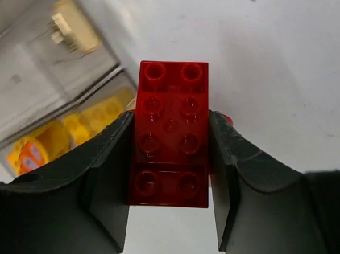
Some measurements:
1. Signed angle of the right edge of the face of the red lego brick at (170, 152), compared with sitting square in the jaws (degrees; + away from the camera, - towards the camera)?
-1
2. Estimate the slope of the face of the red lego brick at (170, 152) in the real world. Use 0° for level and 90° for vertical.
46°
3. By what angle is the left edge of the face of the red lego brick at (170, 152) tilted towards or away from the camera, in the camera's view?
3° away
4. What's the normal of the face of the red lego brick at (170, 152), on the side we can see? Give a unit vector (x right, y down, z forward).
x=-0.06, y=-0.18, z=-0.98
